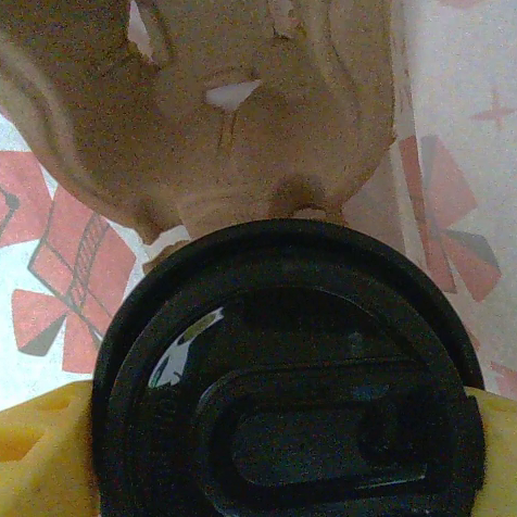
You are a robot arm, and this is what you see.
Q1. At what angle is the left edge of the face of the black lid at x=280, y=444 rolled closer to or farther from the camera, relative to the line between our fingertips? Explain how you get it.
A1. Normal (right, down, forward): [-0.08, -0.09, -0.99]
Line between the fingertips: [1.00, 0.01, -0.04]
Result: Farther from the camera by 2 degrees.

